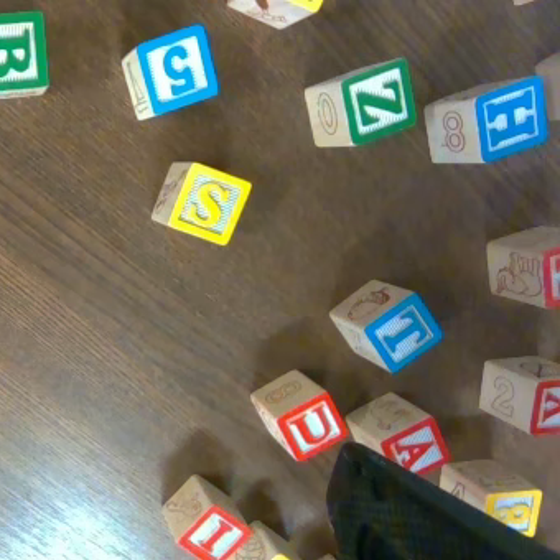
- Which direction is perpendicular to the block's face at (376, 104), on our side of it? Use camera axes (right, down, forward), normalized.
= (0.43, 0.23, -0.88)
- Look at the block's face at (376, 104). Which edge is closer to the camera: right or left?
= left
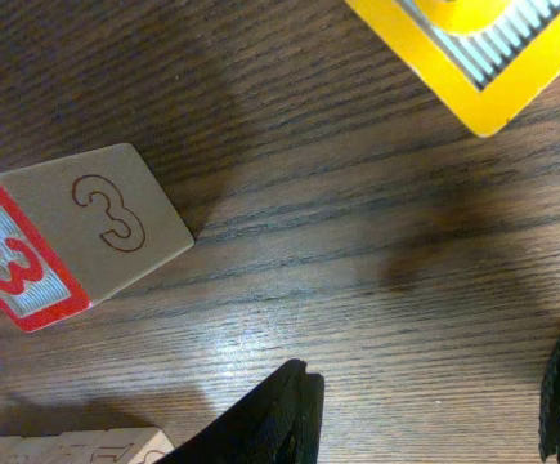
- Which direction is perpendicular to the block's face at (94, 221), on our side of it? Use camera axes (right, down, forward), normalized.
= (0.71, -0.28, -0.65)
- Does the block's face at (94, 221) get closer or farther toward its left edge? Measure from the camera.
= closer
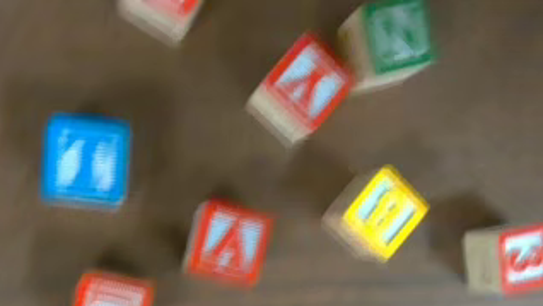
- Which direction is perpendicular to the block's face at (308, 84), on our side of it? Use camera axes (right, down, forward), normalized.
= (0.21, -0.13, -0.97)
